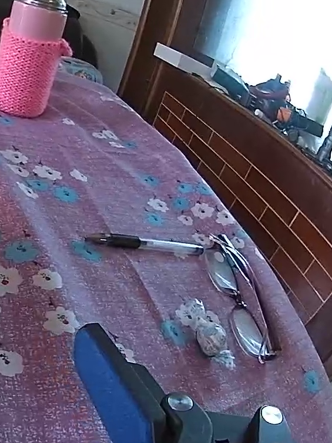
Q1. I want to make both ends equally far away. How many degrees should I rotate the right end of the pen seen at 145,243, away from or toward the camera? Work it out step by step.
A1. Ends: right 204,251; left 85,236
Axis, left to right (right, down, forward): [0.73, 0.11, 0.67]
Result: turn it toward the camera by 41°

